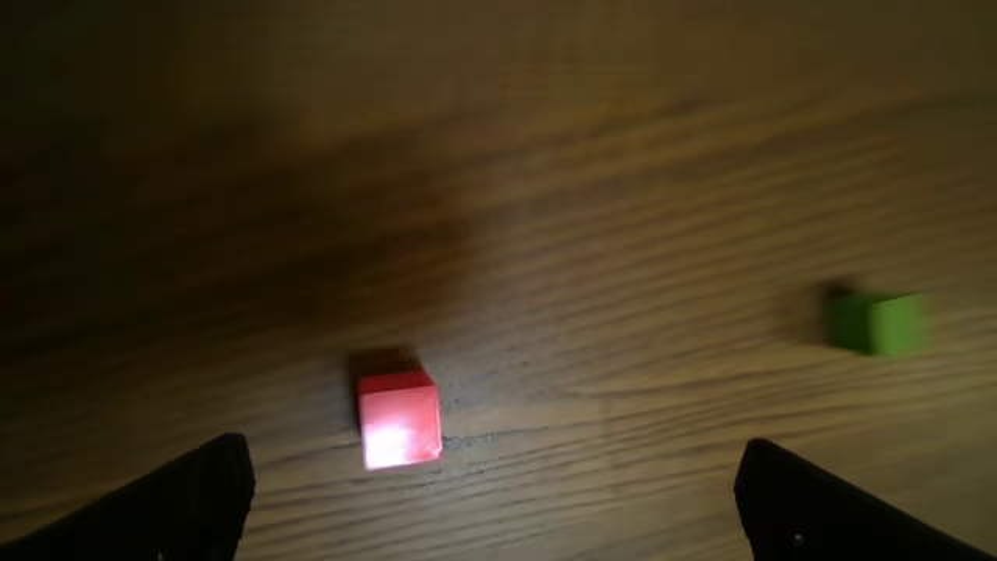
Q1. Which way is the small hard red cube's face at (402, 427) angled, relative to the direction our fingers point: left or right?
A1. Right

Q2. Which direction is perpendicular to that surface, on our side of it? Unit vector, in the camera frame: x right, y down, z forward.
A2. [0.23, -0.01, -0.97]

